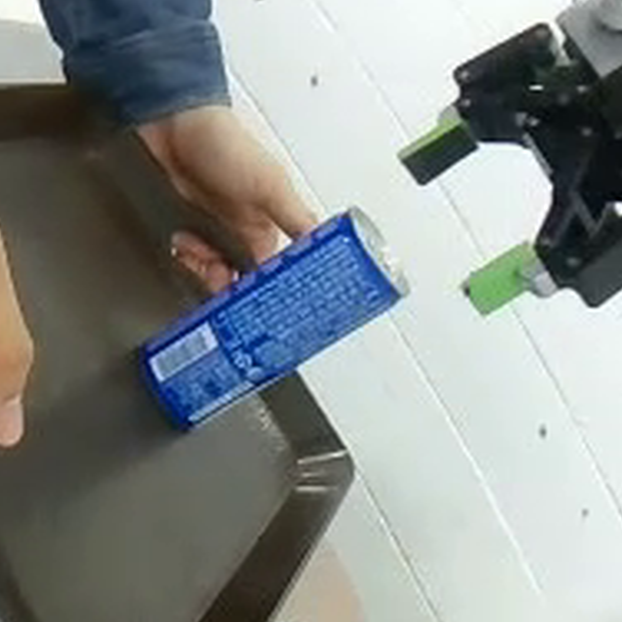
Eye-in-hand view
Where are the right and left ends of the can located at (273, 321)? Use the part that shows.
(386, 245) and (158, 396)
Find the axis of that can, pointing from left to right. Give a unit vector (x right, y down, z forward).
[0.77, -0.50, -0.38]
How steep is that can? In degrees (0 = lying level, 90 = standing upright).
83°
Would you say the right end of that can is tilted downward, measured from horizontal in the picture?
No
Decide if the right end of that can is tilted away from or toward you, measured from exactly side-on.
Toward me
